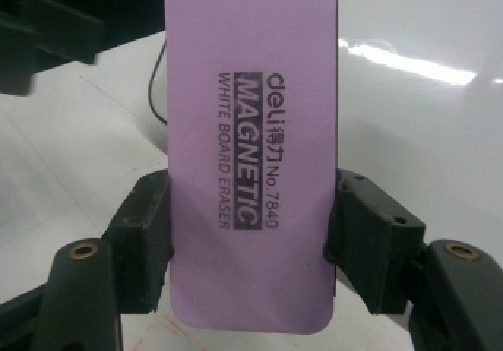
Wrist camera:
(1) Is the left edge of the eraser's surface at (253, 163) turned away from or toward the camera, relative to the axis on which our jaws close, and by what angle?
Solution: Away from the camera by 6°.
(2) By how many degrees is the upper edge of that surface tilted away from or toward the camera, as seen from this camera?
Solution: Toward the camera by 6°.
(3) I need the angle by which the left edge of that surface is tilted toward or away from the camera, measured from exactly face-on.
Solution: 0°.
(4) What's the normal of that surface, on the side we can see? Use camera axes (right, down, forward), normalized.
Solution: (-0.01, 0.14, -0.99)
